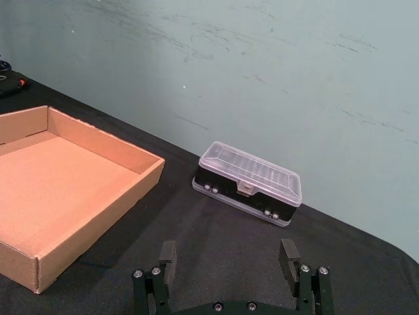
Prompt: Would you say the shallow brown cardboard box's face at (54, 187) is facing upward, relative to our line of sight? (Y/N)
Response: Y

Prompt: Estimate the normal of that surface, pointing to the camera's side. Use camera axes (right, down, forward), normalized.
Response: (0.31, -0.85, -0.43)

